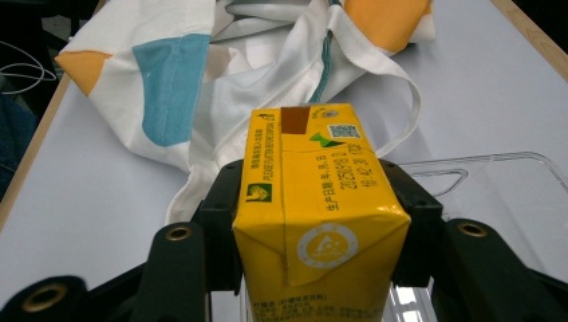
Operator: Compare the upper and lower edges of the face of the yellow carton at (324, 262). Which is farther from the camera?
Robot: The lower edge
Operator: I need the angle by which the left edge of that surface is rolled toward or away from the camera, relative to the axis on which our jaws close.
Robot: Toward the camera by 2 degrees
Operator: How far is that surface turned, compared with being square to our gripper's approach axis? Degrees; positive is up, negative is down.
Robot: -12
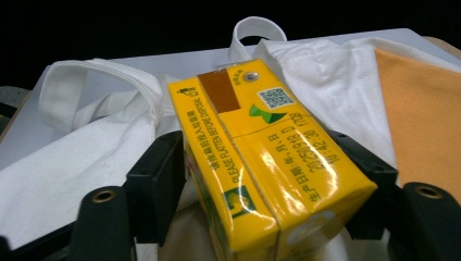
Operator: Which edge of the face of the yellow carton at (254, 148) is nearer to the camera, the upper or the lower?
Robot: The lower edge
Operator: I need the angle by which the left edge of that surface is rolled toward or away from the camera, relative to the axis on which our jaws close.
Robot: Away from the camera by 3 degrees
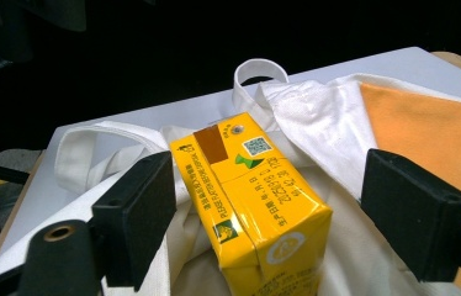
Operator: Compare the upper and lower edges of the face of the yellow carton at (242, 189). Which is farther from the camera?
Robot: The upper edge
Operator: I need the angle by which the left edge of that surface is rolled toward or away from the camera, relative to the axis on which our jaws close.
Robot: Away from the camera by 8 degrees
